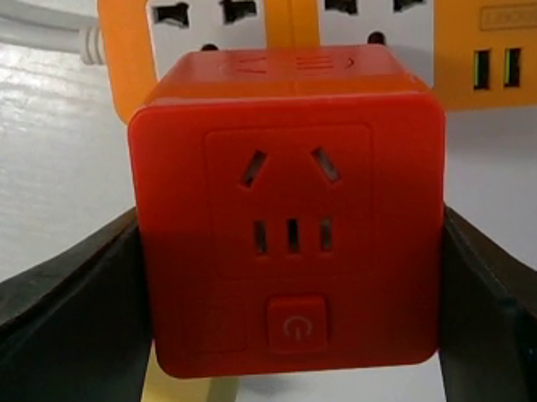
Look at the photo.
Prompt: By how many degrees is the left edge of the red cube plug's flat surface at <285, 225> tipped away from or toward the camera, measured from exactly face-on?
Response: 1° toward

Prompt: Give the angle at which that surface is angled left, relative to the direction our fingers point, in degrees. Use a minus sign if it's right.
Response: -6

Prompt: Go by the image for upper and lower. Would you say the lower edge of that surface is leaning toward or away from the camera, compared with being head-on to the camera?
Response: away

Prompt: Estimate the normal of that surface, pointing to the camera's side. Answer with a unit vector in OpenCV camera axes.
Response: (0.00, 0.33, -0.95)

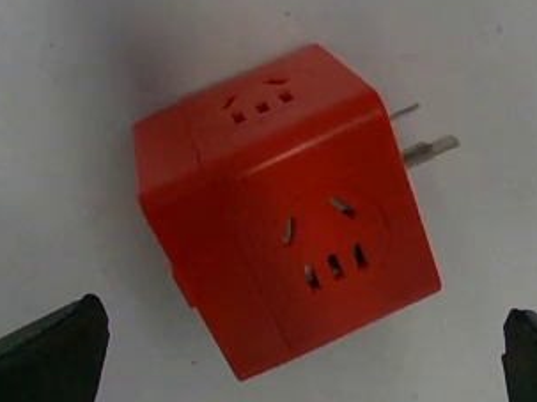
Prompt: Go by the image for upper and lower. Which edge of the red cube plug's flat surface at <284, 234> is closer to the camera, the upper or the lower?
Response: upper

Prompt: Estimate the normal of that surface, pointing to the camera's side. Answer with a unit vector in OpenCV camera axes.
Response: (0.17, 0.41, -0.90)

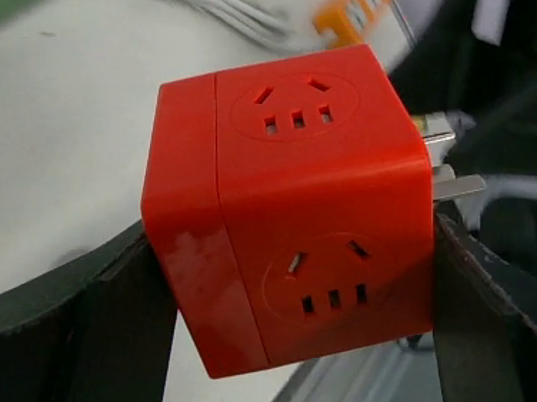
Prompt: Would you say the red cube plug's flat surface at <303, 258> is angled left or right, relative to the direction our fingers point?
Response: right

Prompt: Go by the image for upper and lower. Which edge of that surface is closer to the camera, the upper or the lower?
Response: upper

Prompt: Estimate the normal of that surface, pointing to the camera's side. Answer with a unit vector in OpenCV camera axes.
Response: (0.07, 0.60, -0.80)

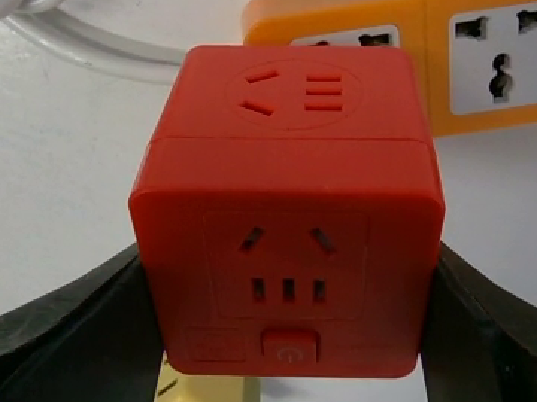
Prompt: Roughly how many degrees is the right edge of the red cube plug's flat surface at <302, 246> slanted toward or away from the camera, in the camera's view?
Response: 2° toward

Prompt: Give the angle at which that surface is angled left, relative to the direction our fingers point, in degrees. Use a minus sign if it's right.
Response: 0

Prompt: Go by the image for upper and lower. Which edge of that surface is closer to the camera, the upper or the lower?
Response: upper

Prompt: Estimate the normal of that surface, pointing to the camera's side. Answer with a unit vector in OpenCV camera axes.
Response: (-0.07, 0.59, -0.80)

